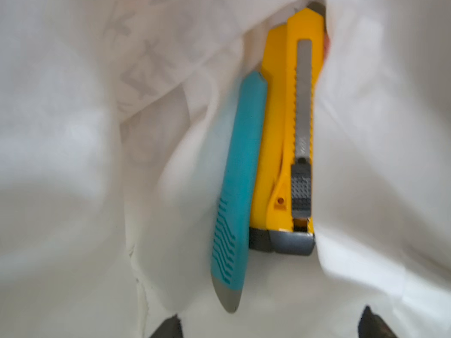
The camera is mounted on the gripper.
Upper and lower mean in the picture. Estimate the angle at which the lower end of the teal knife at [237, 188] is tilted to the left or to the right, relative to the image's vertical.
10 deg to the left
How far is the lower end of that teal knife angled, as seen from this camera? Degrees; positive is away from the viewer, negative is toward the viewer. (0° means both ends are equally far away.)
7
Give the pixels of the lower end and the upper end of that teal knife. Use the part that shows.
[217, 310] and [257, 71]
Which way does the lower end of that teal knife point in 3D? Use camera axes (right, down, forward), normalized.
(-0.18, 0.98, 0.05)
